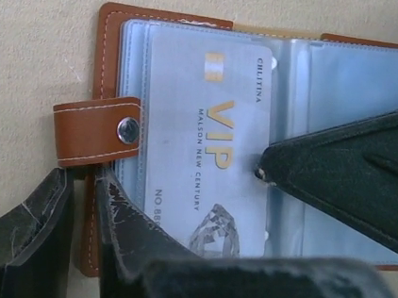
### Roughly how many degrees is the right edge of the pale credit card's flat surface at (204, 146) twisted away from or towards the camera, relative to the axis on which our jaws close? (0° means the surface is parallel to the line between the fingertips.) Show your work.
Normal (right, down, forward): (0.47, 0.08, -0.88)
Line between the fingertips: (0.97, -0.01, 0.23)
Result: 14 degrees away from the camera

